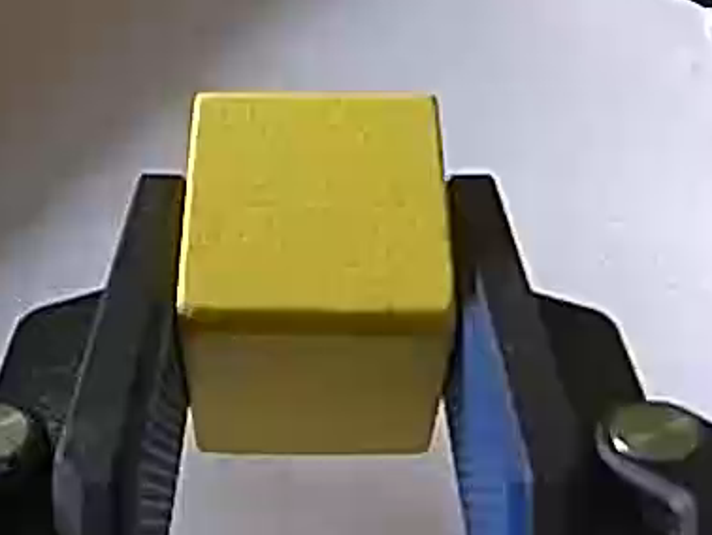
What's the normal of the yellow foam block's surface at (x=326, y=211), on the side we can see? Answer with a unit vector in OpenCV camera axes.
x=0.01, y=-0.51, z=-0.86
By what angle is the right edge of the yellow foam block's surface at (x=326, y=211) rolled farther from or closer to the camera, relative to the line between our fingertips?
2° closer
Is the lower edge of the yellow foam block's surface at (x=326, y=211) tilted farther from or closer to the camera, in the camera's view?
closer
